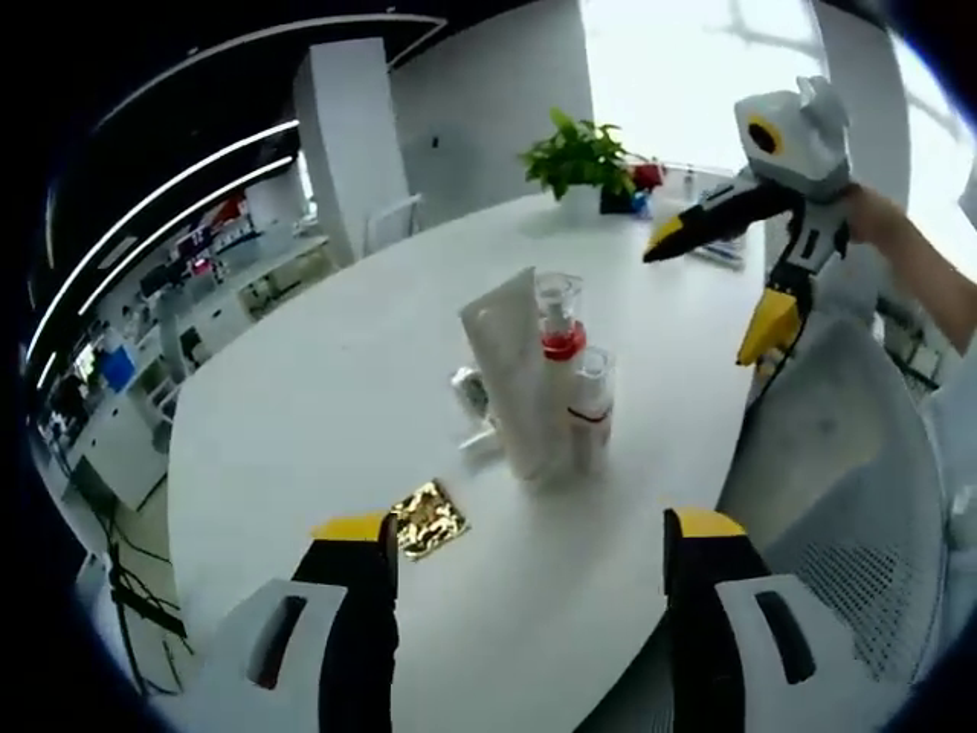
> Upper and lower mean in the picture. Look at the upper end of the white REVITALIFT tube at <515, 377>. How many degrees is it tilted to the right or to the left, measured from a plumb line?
to the left by 2°
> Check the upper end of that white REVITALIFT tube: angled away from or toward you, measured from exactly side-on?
toward me
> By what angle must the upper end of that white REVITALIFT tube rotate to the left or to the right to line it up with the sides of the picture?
turn it to the right by 12°
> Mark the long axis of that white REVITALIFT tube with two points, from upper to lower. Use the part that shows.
<493, 274> and <537, 480>
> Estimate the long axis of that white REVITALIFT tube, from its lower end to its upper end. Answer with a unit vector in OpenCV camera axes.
(-0.22, -0.81, -0.55)
